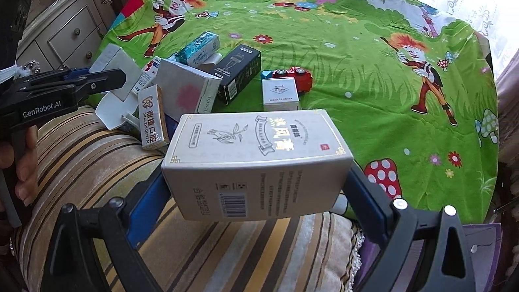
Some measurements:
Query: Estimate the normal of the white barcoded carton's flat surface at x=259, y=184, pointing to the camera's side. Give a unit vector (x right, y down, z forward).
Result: x=0.07, y=0.60, z=-0.79
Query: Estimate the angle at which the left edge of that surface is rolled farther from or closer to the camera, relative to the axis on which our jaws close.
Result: closer to the camera by 4 degrees
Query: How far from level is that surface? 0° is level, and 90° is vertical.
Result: 64 degrees
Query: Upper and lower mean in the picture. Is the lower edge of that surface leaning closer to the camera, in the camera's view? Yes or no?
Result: no
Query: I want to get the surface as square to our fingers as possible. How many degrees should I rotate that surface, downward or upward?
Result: turn it upward by 10 degrees
